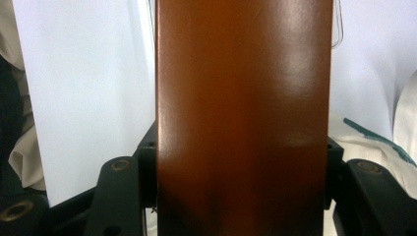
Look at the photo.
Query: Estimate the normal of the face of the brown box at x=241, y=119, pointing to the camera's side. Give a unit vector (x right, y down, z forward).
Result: (-0.02, 0.10, -0.99)
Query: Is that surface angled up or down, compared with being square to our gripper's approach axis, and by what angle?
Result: Up by 12°.
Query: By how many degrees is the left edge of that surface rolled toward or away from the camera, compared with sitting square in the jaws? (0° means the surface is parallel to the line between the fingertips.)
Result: Away from the camera by 1°.
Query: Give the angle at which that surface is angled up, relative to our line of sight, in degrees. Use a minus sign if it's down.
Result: -6
